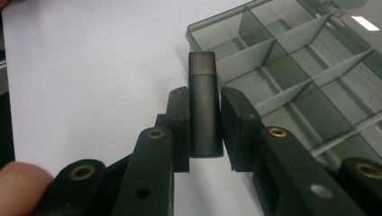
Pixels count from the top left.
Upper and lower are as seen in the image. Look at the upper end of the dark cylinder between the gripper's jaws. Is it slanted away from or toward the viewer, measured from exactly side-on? Away from the viewer
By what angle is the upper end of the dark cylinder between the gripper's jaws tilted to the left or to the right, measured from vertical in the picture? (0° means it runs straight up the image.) To the left by 2 deg
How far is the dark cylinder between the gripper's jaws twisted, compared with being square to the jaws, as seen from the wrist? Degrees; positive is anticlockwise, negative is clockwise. 0
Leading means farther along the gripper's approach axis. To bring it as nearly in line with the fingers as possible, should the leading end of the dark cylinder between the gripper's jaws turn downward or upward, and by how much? Turn it downward by 46 deg
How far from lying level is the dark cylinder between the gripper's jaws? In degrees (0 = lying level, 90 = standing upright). 2 deg
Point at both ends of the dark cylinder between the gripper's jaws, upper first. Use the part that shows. (x=202, y=51) and (x=206, y=157)
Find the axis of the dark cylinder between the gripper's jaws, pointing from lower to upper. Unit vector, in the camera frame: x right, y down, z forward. x=0.00, y=-0.90, z=0.44
